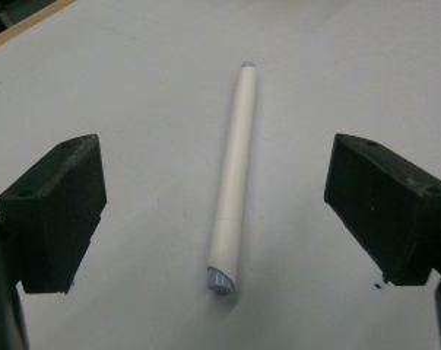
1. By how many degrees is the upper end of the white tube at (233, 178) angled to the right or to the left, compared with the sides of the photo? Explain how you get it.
Ends: upper (249, 63); lower (218, 293)
Result: To the right by 8°.
